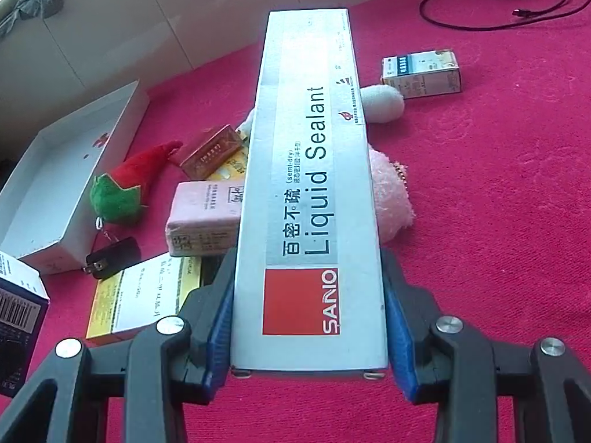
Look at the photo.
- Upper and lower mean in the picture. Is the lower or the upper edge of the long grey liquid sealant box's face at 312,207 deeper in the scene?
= the upper edge
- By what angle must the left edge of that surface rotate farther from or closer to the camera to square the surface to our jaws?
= turn it 2 degrees closer to the camera
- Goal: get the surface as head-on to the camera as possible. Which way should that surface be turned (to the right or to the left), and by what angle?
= turn it 2 degrees to the right
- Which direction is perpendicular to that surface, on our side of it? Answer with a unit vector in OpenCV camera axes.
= x=-0.07, y=-0.45, z=-0.89
